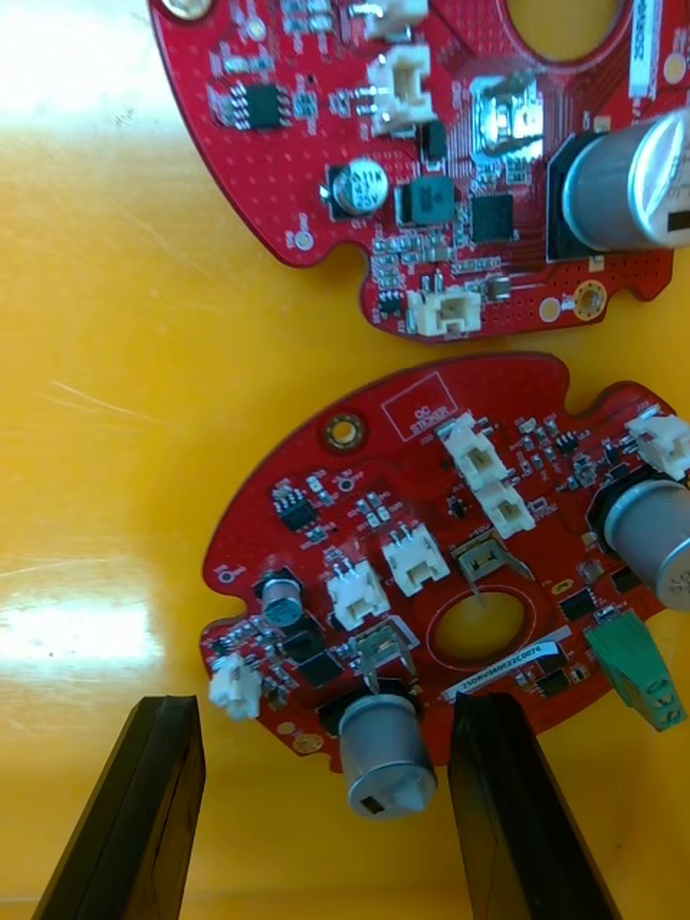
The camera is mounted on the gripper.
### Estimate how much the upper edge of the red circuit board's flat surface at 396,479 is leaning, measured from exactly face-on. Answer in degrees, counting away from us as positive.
-29

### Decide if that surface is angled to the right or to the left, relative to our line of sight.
Right

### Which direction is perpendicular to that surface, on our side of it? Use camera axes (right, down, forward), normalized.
[0.17, 0.43, -0.88]

